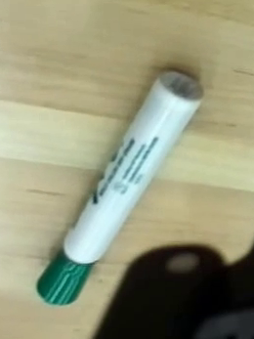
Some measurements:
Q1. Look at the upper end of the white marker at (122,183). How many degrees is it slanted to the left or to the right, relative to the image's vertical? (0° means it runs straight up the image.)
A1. right by 31°

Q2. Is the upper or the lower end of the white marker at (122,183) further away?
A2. lower

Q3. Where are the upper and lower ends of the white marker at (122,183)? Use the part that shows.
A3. (187,74) and (49,305)

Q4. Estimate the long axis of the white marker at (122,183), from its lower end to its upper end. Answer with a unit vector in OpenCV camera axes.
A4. x=0.38, y=-0.71, z=-0.59

